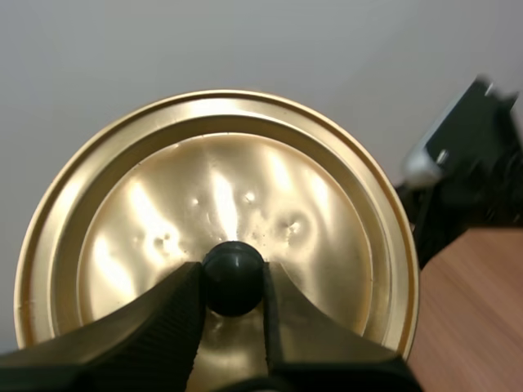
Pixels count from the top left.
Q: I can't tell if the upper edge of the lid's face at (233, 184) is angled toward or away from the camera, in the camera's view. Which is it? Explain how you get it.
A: Normal (right, down, forward): (0.06, -0.19, -0.98)
Result: Away
